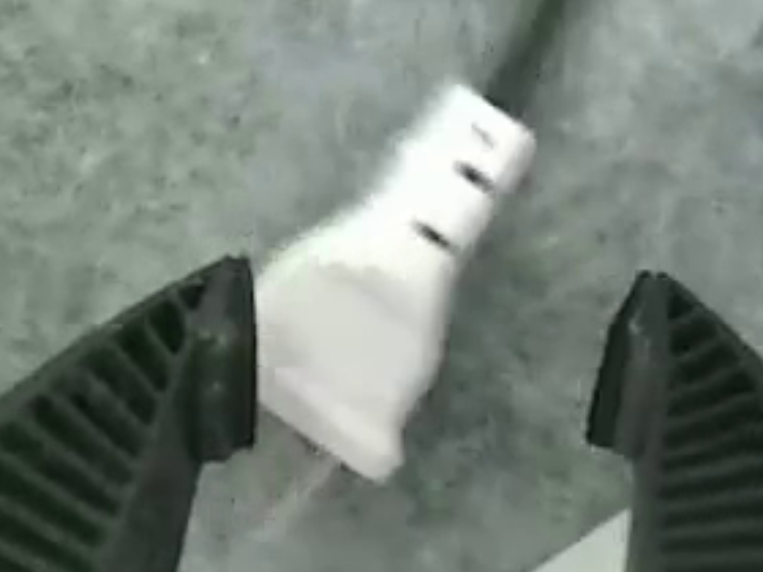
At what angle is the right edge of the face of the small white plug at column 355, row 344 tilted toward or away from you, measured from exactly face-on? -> Away from me by 4 deg.
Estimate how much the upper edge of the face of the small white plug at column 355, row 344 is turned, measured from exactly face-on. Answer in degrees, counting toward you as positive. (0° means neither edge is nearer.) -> 3
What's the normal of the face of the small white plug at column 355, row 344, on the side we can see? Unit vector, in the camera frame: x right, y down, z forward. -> [0.10, 0.00, -1.00]
